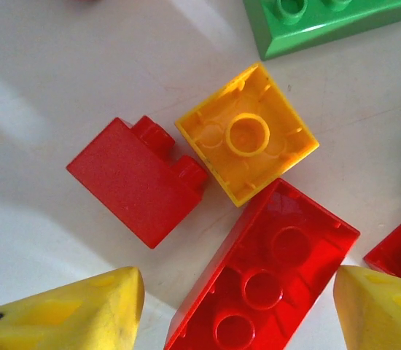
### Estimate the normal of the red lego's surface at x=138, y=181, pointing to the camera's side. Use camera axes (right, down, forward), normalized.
(-0.05, 0.02, -1.00)

